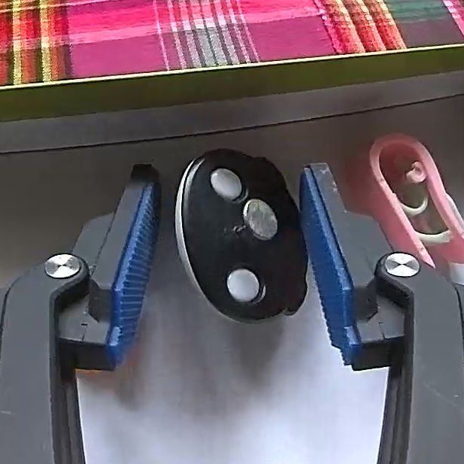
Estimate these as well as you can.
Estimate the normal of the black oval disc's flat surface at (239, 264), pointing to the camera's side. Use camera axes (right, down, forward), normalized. [0.54, -0.13, -0.83]
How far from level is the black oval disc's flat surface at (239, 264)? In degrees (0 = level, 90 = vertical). 23 degrees
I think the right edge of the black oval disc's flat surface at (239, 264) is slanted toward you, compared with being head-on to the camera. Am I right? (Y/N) N
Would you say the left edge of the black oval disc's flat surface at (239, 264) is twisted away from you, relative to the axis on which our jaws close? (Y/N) N
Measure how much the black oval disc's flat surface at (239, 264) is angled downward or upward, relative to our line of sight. 5 degrees up
